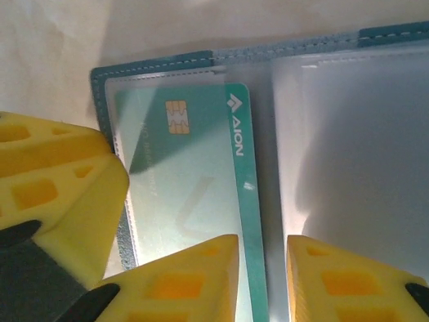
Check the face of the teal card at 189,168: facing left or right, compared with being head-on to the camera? Left.
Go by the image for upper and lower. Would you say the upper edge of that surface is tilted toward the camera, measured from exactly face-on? Yes.
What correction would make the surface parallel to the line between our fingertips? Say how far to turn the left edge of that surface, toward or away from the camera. Turn it 25 deg toward the camera.
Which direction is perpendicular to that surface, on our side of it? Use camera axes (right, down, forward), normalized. [-0.54, 0.27, -0.80]
